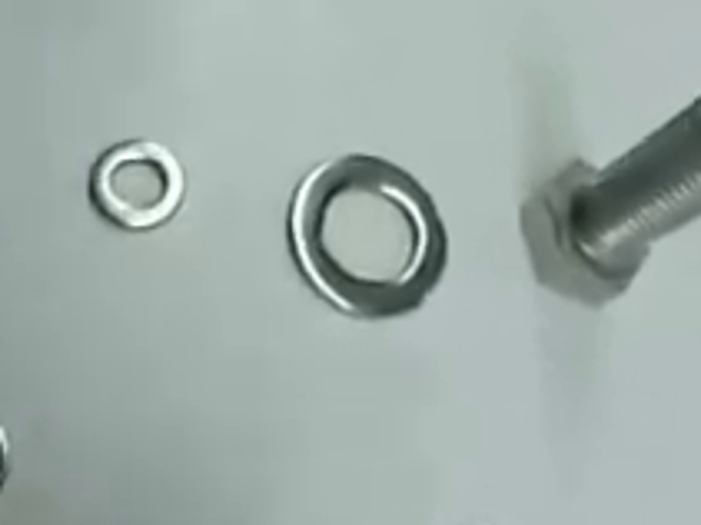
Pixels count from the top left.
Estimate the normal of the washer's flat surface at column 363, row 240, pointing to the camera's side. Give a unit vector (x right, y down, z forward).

[0.33, -0.33, -0.88]

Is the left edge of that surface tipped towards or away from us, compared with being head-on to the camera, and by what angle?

22° towards us

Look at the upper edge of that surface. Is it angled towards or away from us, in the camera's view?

Away from us

